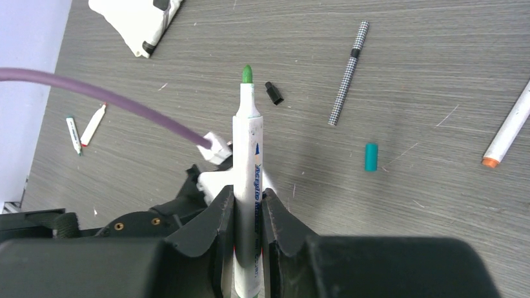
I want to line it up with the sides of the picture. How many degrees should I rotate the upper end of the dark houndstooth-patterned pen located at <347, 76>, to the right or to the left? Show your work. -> Ends: upper <366, 21>; lower <331, 125>
Result: turn it left by 18°
